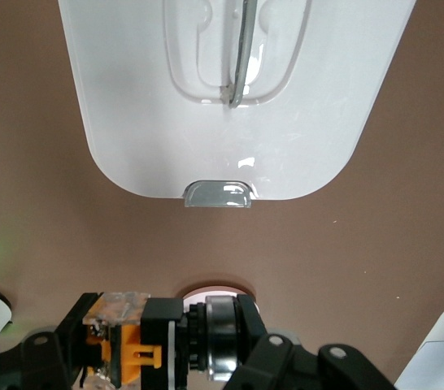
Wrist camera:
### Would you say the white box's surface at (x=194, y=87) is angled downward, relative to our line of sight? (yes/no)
yes

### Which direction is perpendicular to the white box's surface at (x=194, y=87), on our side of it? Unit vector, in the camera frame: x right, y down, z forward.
(0.09, 0.59, -0.80)

